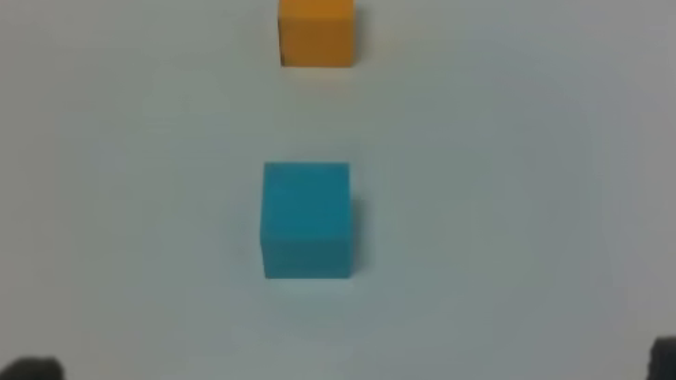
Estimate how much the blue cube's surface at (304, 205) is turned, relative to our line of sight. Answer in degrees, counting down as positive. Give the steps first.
Normal (right, down, forward): (0.05, -0.51, -0.86)
Result: -30
